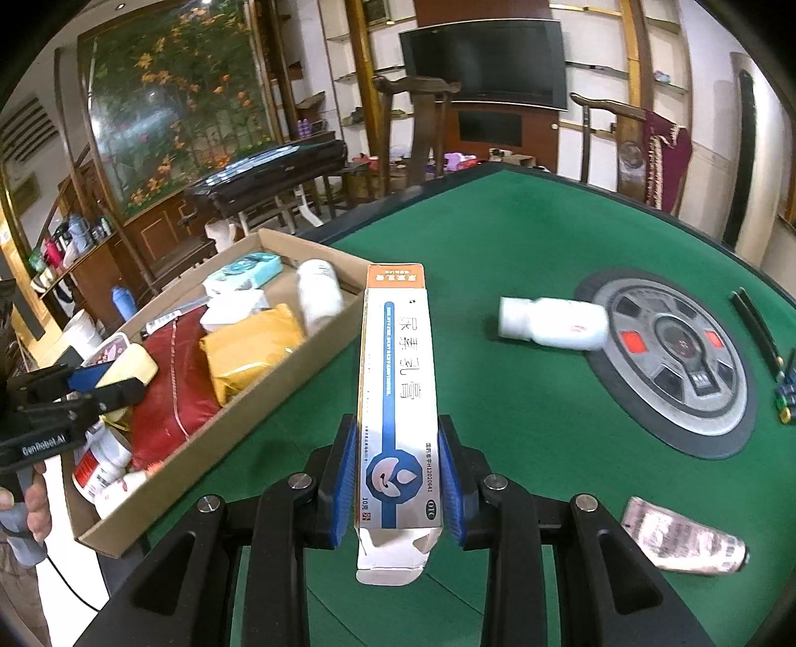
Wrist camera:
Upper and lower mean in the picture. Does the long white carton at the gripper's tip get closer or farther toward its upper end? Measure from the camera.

farther

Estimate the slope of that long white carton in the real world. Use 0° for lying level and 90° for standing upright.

12 deg

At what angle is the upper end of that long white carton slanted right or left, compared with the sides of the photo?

1 deg left

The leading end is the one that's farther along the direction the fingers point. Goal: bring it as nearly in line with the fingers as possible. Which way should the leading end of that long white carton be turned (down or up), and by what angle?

turn it 42 deg down

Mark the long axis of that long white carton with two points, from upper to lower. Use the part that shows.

(394, 264) and (400, 585)

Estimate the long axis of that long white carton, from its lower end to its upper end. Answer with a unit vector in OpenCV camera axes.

[-0.02, -0.80, 0.60]

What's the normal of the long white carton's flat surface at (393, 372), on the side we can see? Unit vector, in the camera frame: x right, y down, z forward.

[0.01, -0.63, -0.78]

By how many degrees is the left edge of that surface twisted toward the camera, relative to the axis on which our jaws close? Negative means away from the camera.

0

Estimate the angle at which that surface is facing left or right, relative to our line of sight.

0 deg

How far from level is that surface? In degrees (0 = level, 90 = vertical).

12 deg

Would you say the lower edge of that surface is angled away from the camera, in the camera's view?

no

